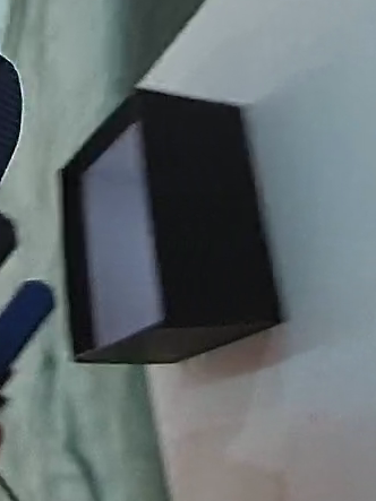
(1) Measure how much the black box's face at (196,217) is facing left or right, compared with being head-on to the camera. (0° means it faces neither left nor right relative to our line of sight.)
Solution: right by 31 deg
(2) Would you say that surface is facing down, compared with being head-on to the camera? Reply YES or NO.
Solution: NO
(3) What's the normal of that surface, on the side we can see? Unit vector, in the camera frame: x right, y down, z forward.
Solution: x=0.48, y=-0.32, z=-0.82
